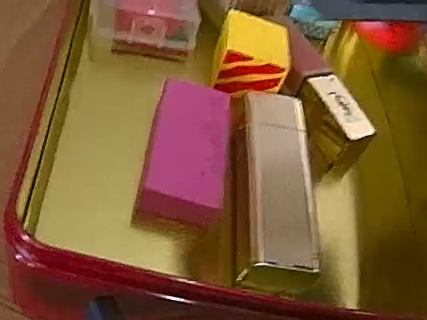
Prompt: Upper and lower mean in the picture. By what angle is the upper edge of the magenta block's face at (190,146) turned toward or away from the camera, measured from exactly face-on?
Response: 34 degrees away

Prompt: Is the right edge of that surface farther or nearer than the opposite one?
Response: farther

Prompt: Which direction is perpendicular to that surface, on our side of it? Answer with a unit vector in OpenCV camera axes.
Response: [0.23, -0.52, -0.82]

